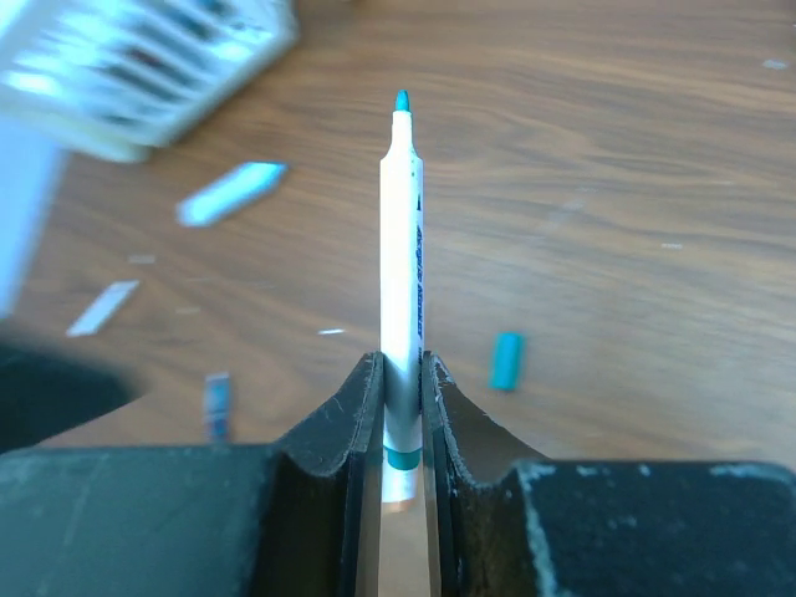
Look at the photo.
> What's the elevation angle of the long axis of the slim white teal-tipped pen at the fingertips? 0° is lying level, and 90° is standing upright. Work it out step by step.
Ends: upper (401, 91); lower (402, 508)
Axis, lower to upper (right, down, forward): (0.00, -1.00, 0.01)
Up: (-0.49, -0.19, -0.85)
Result: 11°
